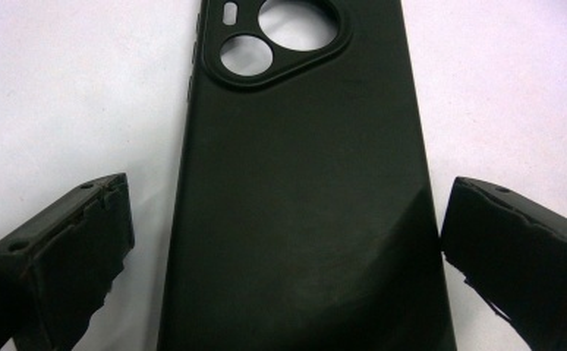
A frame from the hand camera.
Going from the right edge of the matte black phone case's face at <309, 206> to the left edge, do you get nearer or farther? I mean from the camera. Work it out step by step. Normal (right, down, forward): [0.17, -0.30, -0.94]
Result: Nearer
